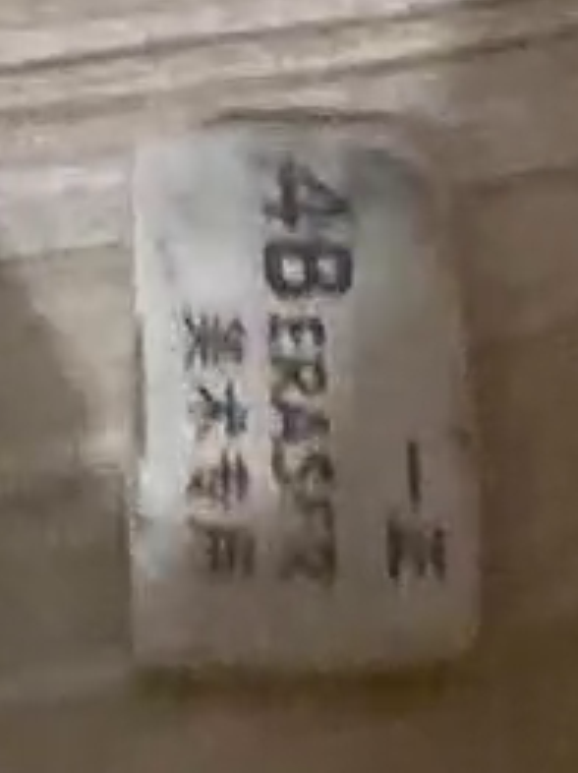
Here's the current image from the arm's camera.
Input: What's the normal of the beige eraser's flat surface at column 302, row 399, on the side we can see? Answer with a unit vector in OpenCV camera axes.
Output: x=0.15, y=-0.33, z=-0.93
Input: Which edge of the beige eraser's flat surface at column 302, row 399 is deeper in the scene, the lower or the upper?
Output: Upper
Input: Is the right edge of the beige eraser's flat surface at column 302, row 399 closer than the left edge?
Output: No
